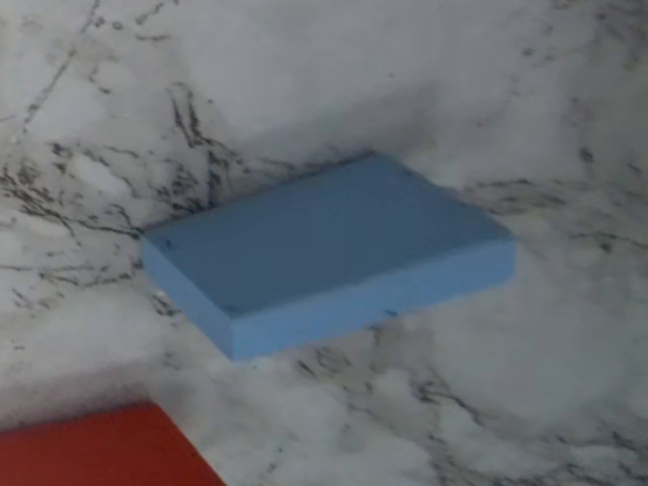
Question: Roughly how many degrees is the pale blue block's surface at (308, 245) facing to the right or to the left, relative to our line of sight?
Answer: To the right by 7 deg

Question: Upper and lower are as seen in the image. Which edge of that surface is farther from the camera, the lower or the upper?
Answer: The upper edge

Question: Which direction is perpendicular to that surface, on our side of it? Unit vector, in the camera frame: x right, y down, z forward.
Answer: (0.09, -0.68, -0.73)

